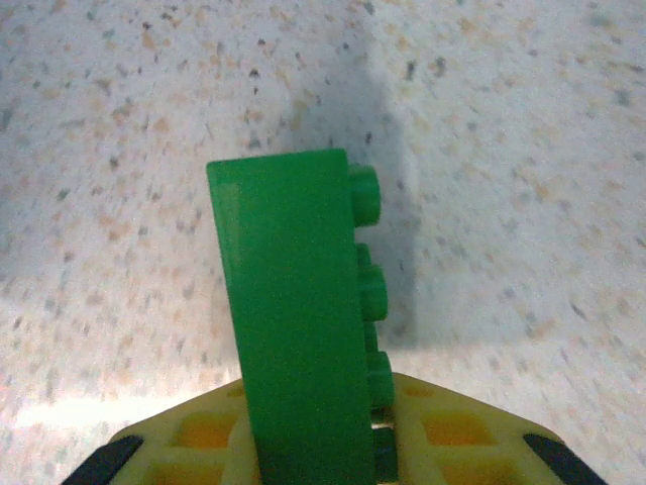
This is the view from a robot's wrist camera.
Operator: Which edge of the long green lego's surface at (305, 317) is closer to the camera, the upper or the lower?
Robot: Upper
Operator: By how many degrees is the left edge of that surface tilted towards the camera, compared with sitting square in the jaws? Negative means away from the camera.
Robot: 6
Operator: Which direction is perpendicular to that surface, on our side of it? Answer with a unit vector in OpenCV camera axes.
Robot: (0.09, 0.19, -0.98)
